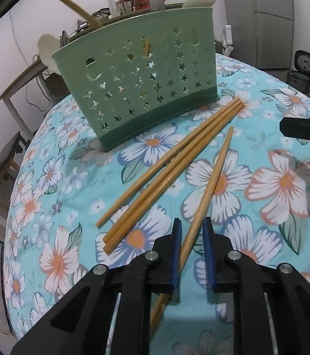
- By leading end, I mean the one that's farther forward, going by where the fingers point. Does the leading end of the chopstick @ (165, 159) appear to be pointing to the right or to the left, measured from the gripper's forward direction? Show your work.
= Ends: right (239, 98); left (96, 226)
Axis, left to right (right, down, forward): [0.71, -0.67, 0.24]
Fingers: [0.19, -0.22, 0.96]
Result: Right
